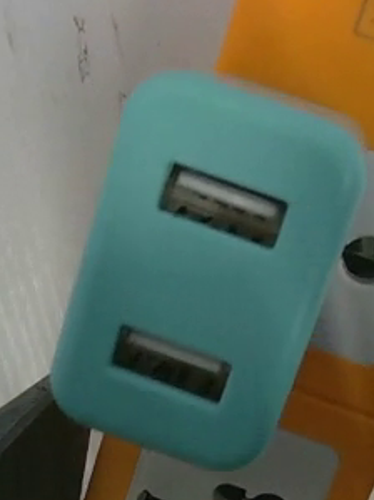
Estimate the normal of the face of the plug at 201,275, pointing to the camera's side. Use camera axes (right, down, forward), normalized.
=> x=-0.18, y=0.16, z=-0.97
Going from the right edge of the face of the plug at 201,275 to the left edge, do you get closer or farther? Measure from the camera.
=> Farther
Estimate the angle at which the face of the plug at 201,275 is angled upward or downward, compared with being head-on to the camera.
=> 11 degrees down
